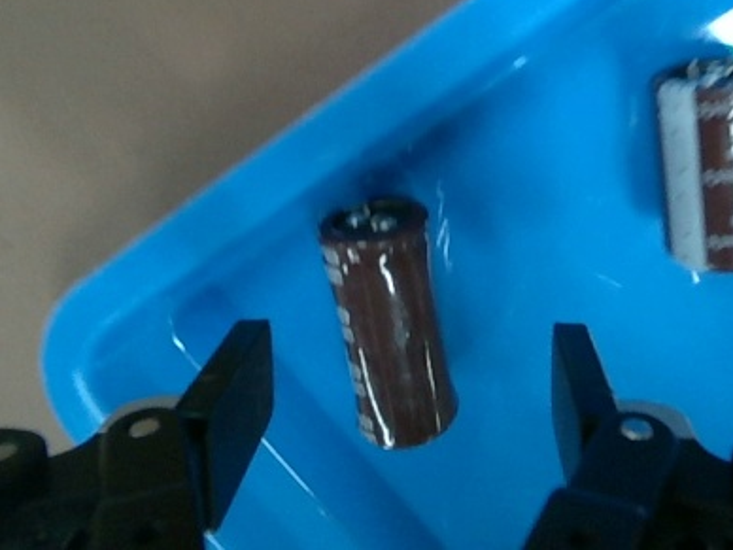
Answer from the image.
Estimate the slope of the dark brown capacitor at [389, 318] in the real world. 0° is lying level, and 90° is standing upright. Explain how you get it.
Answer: Ends: upper [368, 201]; lower [412, 446]
Axis, lower to upper (right, down, forward): x=-0.18, y=-0.89, z=-0.43
Up: x=-0.21, y=0.46, z=-0.86
Result: 0°
